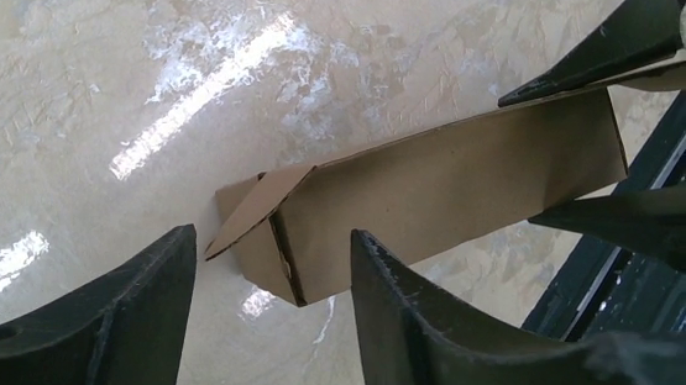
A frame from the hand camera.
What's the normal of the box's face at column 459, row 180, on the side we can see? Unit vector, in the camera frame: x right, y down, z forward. (0.41, 0.04, -0.91)
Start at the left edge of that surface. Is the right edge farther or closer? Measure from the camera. farther
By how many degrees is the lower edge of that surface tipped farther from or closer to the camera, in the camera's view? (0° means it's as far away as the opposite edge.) farther by 1°
